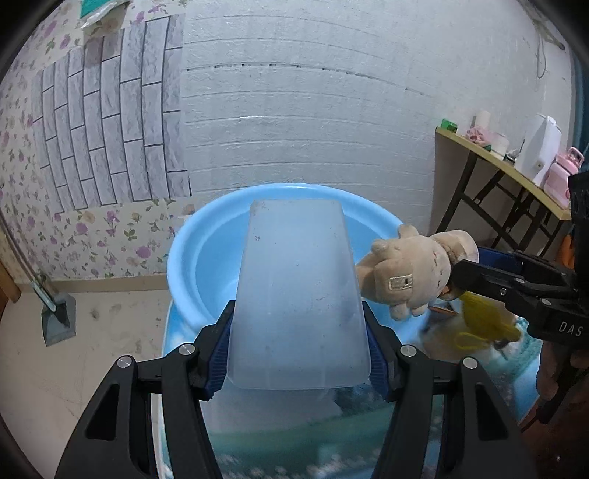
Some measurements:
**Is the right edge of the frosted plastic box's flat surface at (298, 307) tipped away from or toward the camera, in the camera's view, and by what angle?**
2° away

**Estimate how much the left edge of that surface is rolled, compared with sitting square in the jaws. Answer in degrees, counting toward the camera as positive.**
0

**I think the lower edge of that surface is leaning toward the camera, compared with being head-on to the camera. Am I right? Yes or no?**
yes

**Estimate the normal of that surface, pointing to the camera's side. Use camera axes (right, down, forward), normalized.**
(0.02, -0.66, -0.75)

